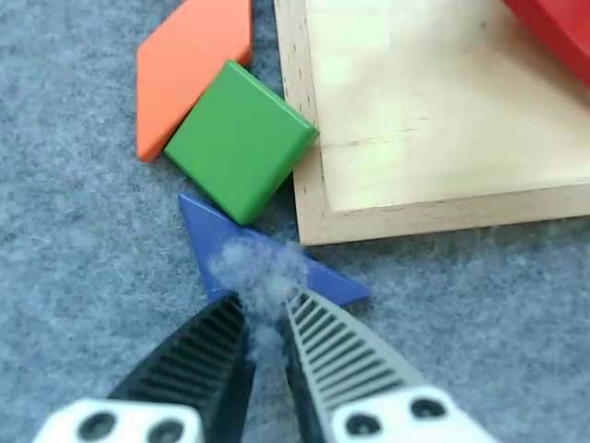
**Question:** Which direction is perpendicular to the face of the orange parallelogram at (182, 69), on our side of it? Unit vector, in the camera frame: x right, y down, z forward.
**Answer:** (-0.09, -0.07, -0.99)

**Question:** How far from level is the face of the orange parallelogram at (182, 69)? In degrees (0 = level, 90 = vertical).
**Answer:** 4°

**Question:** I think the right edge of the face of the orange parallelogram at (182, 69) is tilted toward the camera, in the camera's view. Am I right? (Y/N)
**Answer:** Y

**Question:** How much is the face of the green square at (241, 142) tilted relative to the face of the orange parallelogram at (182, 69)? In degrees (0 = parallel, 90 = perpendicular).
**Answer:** 12°

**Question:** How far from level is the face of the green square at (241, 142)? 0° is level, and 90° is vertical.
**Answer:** 16°

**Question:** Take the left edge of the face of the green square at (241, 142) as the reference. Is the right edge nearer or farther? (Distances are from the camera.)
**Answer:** Nearer

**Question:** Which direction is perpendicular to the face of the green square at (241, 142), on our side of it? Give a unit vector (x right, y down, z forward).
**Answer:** (-0.30, -0.08, -0.95)

